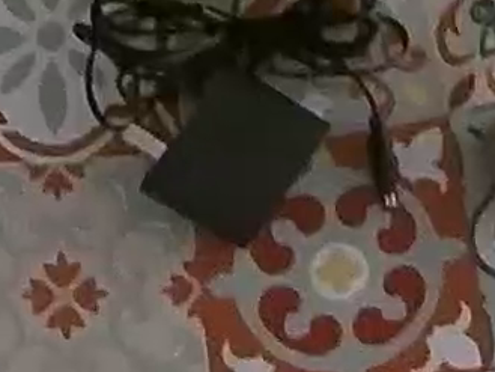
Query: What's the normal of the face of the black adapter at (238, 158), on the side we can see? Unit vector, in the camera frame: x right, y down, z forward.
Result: x=0.13, y=-0.04, z=-0.99
